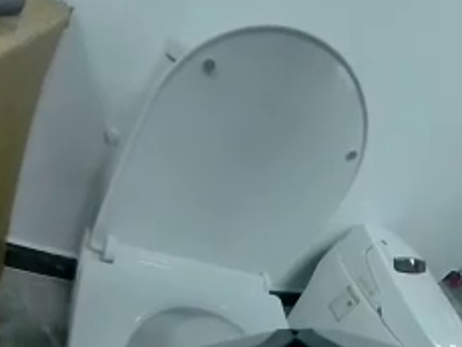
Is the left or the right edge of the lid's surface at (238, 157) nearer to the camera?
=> left
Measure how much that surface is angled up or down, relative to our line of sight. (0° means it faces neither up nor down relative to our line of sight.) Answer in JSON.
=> {"direction": "down", "degrees": 25}
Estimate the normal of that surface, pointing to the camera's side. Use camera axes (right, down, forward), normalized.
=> (0.26, 0.45, -0.85)
